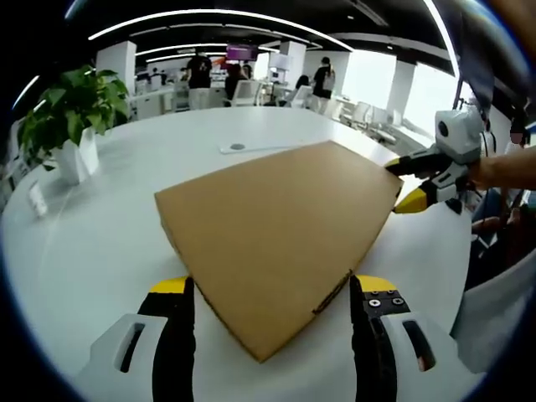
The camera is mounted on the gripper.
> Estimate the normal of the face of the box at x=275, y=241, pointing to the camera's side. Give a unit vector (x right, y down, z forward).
[0.13, -0.75, -0.65]
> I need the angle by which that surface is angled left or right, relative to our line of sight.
right by 11 deg
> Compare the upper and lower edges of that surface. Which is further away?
upper
